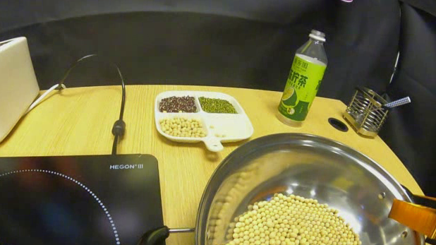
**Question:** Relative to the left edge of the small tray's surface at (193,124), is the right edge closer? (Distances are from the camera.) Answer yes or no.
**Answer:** no

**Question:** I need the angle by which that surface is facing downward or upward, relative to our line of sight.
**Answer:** 55 deg up

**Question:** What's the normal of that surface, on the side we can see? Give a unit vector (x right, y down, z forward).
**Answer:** [0.18, -0.82, -0.55]

